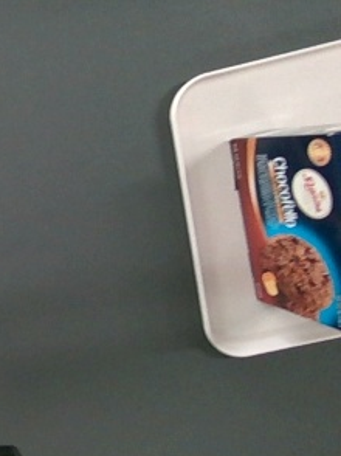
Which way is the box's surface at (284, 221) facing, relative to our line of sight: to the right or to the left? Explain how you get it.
Normal (right, down, forward): x=-0.90, y=0.19, z=-0.38
Result: to the left

